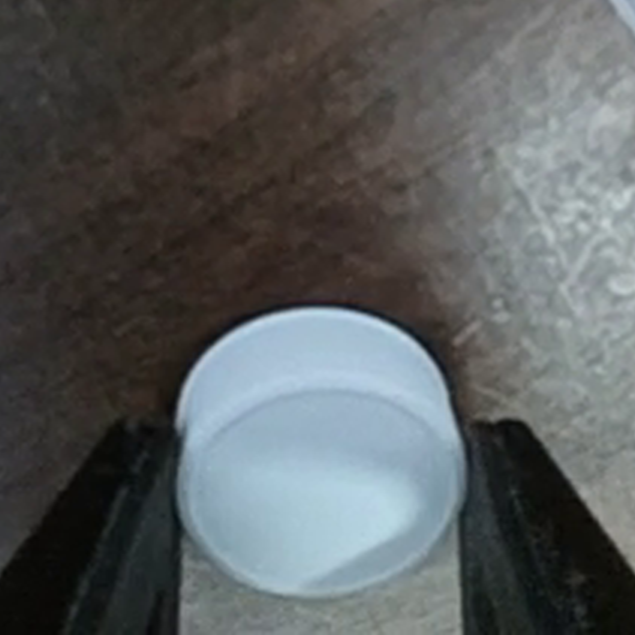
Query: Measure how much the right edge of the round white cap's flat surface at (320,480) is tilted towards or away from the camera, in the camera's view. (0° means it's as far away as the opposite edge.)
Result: Away by 4°.
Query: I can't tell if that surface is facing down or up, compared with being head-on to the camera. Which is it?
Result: Down.
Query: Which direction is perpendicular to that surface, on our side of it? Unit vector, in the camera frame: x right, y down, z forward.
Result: x=0.06, y=0.42, z=-0.91
